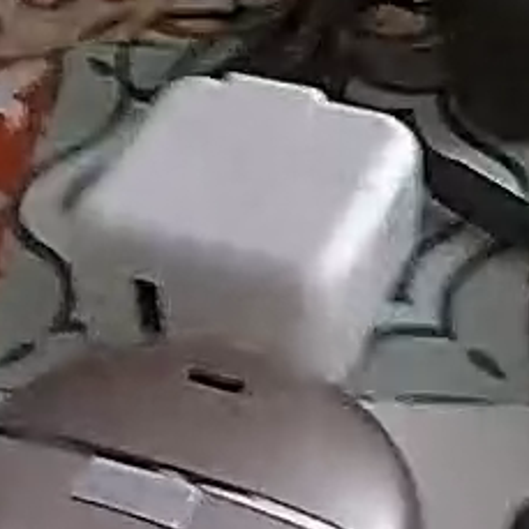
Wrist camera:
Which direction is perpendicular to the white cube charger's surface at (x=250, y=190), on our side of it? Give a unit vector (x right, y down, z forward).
[-0.02, -0.73, -0.68]
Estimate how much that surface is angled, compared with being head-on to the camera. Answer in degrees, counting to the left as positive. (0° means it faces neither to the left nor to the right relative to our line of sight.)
3
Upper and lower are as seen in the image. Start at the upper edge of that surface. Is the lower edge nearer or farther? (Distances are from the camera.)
nearer
